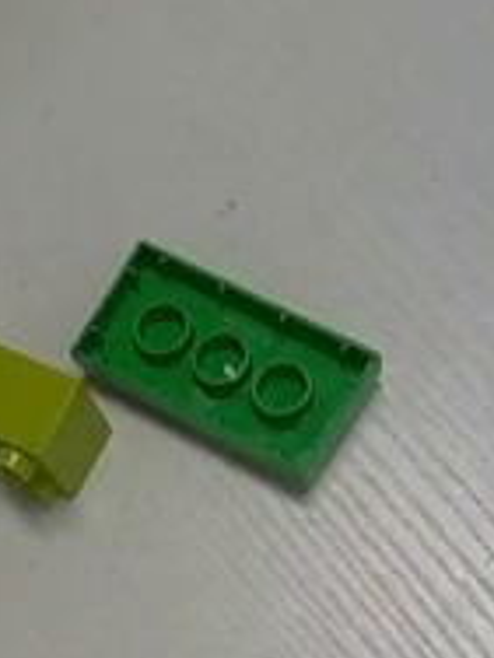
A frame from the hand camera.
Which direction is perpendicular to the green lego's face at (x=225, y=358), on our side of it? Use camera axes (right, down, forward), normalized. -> [-0.12, -0.43, -0.90]
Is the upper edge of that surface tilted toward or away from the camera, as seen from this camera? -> Away.
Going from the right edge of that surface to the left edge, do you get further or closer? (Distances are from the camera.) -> Further.
